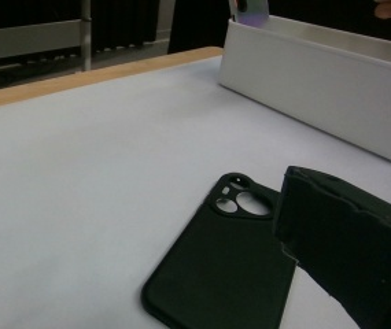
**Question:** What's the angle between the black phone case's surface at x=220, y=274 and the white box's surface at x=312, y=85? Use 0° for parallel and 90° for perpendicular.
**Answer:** 86 deg

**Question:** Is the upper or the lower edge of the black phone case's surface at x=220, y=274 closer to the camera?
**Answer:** Lower

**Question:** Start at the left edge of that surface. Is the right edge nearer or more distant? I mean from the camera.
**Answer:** More distant

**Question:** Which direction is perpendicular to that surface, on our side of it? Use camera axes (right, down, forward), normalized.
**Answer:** x=0.22, y=-0.79, z=-0.58

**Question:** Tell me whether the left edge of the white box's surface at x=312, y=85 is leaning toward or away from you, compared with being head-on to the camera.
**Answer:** Away

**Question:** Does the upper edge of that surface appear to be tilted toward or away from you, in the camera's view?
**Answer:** Toward

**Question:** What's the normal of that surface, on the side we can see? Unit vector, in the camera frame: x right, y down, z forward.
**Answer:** x=-0.68, y=0.36, z=-0.64

